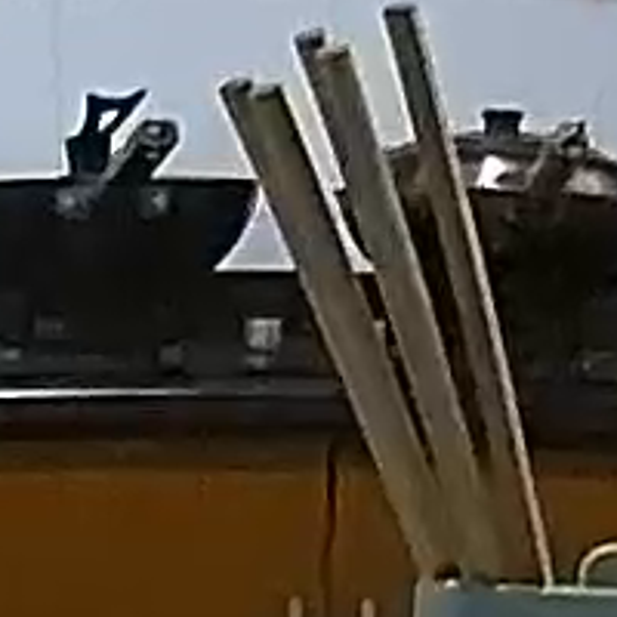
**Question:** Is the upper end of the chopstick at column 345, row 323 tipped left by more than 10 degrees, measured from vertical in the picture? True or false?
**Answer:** True

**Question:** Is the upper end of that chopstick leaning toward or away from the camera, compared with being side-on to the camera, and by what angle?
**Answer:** Toward by 19 degrees

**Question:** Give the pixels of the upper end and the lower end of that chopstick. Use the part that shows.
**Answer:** column 246, row 75 and column 440, row 575

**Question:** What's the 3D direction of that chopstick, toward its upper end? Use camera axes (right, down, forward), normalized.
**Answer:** (-0.34, -0.89, -0.30)

